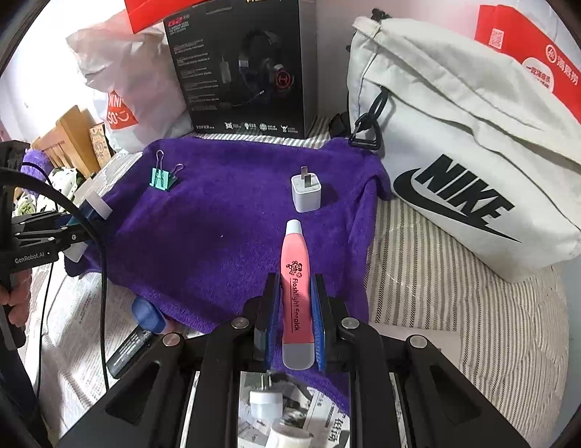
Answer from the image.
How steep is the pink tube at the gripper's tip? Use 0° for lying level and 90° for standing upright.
4 deg

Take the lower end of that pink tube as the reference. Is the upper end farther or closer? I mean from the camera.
Farther

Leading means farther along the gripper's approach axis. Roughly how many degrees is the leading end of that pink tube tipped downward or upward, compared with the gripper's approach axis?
43 deg up

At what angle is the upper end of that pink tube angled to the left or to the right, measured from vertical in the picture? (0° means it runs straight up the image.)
2 deg left

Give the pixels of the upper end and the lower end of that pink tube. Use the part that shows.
[293, 220] and [299, 369]

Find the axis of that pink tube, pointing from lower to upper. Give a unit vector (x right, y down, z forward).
[-0.02, -0.84, 0.54]

